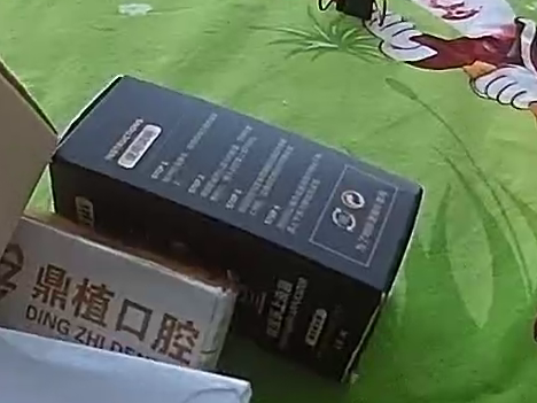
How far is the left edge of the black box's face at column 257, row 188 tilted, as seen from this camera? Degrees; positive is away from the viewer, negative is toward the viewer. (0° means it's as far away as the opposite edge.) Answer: -11
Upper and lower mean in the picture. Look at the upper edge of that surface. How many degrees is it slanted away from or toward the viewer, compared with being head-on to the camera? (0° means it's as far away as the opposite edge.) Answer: 45 deg away from the viewer.
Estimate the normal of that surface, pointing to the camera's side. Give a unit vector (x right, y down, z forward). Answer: [0.15, -0.68, -0.71]
